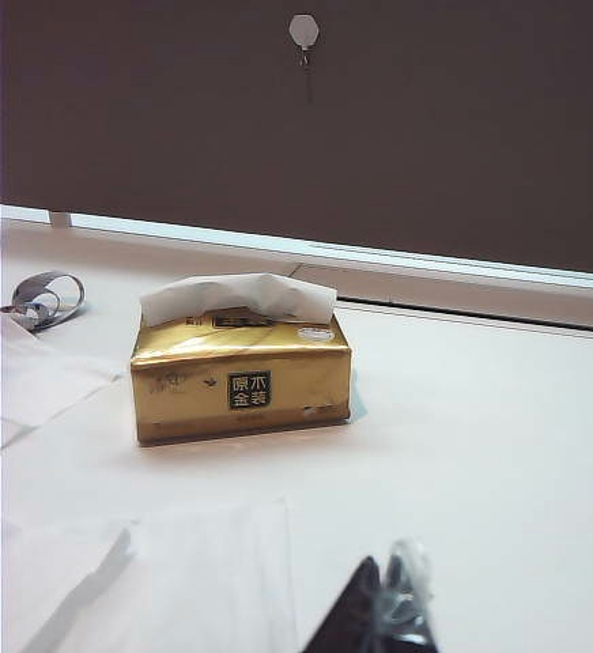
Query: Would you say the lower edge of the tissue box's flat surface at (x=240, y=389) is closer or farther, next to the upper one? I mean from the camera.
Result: Farther.
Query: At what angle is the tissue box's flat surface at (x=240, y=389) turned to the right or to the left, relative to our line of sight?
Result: To the right by 6°.
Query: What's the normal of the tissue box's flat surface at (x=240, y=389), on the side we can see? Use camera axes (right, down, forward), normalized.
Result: (0.16, 0.39, -0.91)
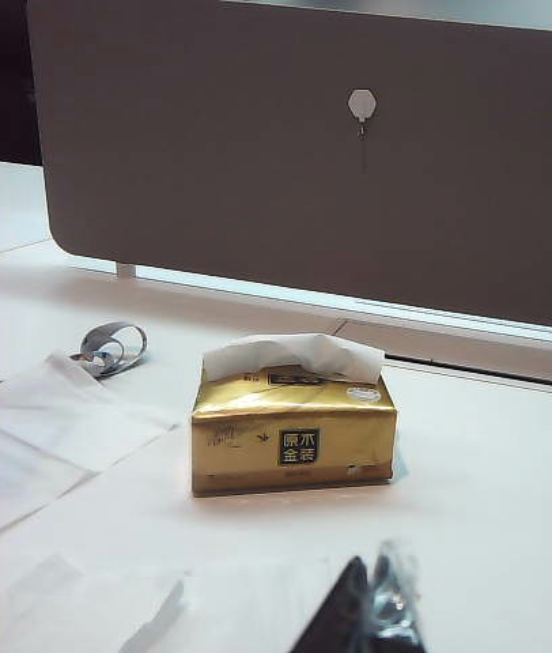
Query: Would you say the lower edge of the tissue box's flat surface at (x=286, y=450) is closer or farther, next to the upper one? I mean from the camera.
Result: Farther.
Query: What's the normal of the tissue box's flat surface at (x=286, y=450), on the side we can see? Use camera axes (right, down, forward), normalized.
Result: (0.06, 0.32, -0.94)
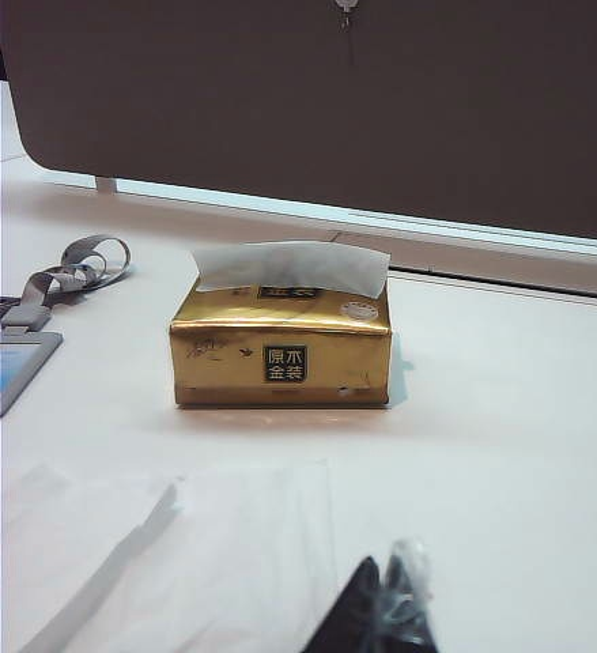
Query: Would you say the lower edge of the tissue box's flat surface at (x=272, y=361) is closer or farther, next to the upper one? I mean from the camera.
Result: Farther.
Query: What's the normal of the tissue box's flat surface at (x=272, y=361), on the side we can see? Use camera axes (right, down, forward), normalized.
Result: (-0.10, 0.40, -0.91)
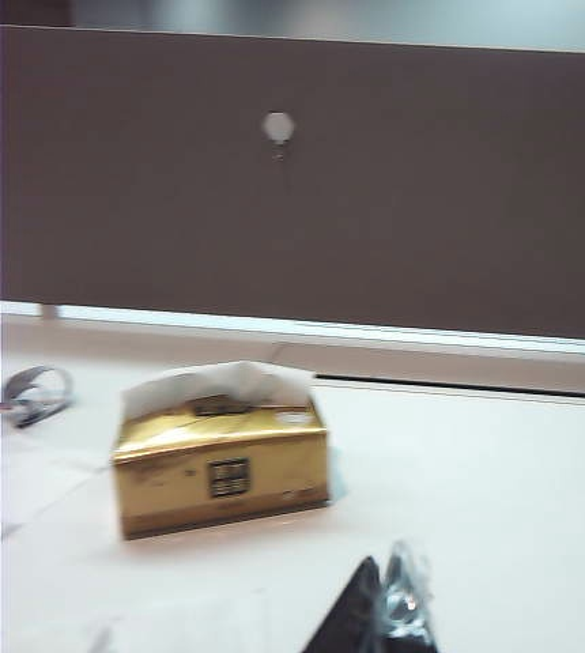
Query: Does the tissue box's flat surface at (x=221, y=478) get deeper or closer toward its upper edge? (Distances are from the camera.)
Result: Closer.
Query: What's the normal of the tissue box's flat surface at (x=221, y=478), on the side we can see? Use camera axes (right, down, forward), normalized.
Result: (0.16, 0.27, -0.95)
